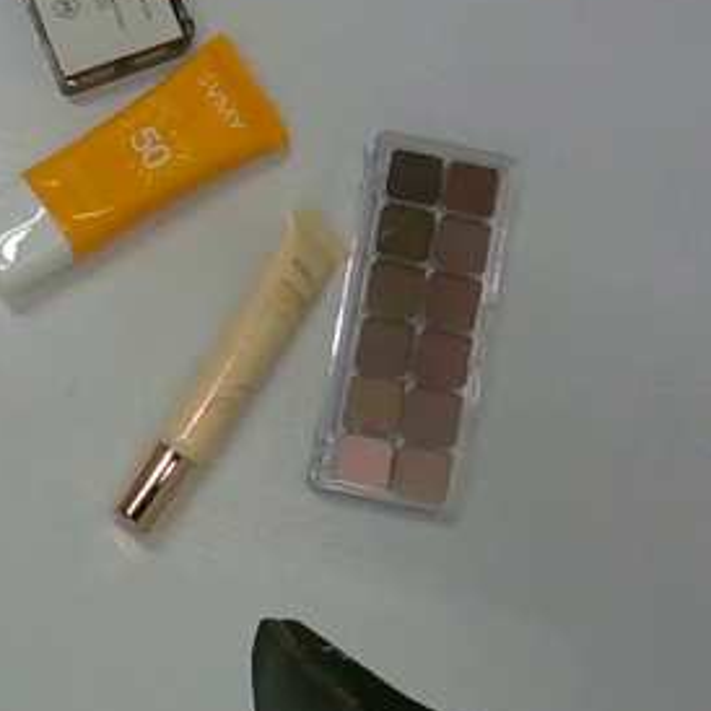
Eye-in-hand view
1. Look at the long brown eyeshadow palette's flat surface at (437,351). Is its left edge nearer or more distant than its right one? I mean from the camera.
Nearer
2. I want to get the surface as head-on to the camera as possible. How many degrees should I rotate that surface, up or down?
Turn it 12 degrees down
